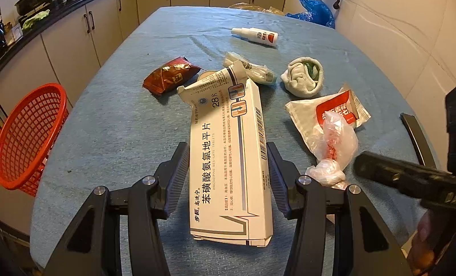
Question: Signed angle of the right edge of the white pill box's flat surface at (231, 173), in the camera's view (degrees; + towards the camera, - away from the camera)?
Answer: 23

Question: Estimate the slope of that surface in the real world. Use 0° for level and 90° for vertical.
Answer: 32°

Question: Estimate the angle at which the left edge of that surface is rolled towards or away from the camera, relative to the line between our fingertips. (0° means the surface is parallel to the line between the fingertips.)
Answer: away by 24°

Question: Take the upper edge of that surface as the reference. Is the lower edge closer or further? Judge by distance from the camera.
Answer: closer

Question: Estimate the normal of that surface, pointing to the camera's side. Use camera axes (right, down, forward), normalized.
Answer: (-0.39, -0.33, -0.86)

